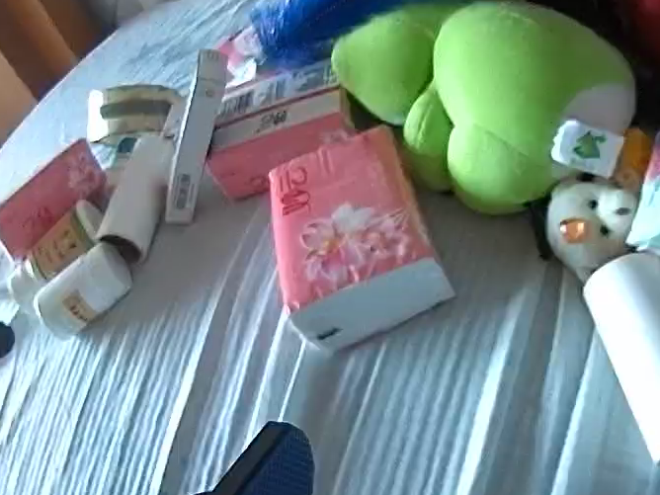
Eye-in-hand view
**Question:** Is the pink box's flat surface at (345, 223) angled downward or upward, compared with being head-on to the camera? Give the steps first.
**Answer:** Normal (right, down, forward): [-0.38, -0.55, -0.74]
Result: upward

